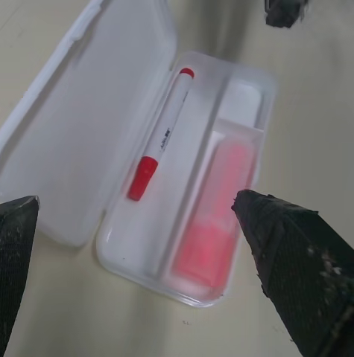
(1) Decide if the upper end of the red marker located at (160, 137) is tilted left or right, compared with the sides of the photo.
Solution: right
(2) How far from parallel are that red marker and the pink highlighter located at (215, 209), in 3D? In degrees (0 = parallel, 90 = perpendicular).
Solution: 1 deg
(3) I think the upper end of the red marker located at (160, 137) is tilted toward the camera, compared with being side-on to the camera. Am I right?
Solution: nope
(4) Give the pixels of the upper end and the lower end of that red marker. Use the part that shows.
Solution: (189, 68) and (133, 200)
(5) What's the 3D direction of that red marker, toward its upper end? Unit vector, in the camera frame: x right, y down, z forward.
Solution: x=0.31, y=-0.84, z=0.44
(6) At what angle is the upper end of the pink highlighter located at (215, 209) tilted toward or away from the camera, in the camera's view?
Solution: away by 25 deg
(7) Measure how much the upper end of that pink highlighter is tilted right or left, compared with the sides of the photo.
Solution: right by 17 deg
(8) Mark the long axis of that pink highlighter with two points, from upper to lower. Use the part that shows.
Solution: (237, 138) and (194, 281)
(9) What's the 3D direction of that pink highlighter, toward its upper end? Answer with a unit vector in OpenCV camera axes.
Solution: x=0.30, y=-0.84, z=0.46
